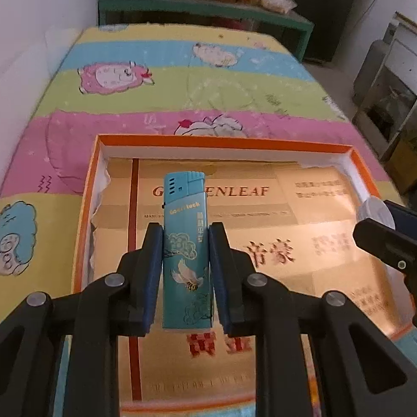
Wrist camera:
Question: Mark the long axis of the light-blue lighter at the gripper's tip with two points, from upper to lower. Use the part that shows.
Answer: (185, 171) and (188, 329)

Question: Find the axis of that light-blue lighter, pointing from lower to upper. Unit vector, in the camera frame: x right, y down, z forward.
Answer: x=-0.06, y=-0.90, z=0.42

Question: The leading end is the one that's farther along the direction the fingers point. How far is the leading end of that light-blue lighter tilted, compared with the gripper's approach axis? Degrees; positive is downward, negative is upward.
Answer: -39

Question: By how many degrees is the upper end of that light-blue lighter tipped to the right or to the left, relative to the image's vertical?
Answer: 1° to the left.

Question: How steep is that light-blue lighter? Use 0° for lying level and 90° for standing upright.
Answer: 7°.

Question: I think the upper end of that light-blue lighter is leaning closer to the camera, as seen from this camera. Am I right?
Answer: Nope.

